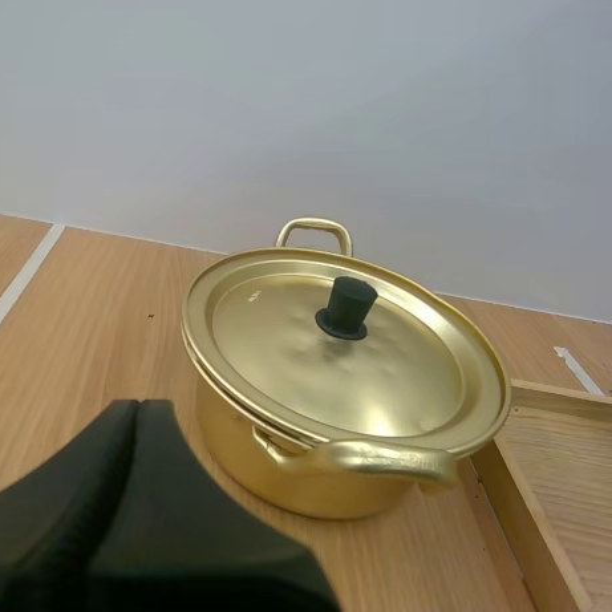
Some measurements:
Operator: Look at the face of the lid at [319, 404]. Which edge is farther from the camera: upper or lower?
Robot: the upper edge
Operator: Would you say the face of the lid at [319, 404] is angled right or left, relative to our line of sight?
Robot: right
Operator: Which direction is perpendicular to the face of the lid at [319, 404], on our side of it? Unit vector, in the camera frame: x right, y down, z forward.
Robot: (0.25, -0.82, -0.51)
